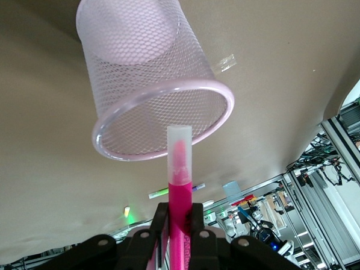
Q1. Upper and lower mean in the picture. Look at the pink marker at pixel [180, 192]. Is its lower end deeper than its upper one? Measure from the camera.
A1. Yes.

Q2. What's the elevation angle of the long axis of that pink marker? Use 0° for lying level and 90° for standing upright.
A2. 56 degrees.

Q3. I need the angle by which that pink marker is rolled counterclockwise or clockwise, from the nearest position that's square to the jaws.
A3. Clockwise by 1 degree.

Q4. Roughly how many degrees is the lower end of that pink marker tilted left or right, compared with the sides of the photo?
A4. 0 degrees.

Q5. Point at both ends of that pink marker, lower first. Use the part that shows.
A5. [180, 269] and [180, 125]

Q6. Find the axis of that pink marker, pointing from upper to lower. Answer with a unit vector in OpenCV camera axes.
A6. (0.00, 1.00, 0.08)

